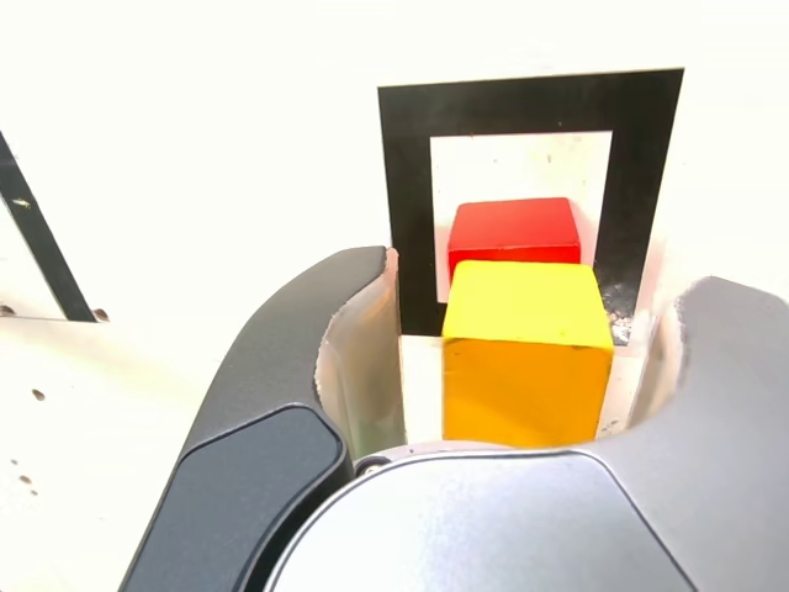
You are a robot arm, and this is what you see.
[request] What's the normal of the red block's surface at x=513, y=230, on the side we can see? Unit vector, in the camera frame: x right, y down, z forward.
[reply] x=-0.13, y=-0.85, z=-0.51
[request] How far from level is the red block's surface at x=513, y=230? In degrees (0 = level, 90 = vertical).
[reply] 89 degrees
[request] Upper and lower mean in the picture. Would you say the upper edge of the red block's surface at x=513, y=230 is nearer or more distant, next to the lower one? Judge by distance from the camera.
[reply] More distant
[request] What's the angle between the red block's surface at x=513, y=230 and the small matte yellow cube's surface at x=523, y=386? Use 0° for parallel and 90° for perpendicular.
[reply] 87 degrees
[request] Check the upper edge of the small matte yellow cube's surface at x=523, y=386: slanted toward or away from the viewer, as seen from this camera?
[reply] Toward the viewer
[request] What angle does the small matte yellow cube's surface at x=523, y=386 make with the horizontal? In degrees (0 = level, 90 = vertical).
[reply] 3 degrees
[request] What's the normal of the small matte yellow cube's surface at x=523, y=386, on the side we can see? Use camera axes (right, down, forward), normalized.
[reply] x=-0.19, y=0.48, z=-0.86
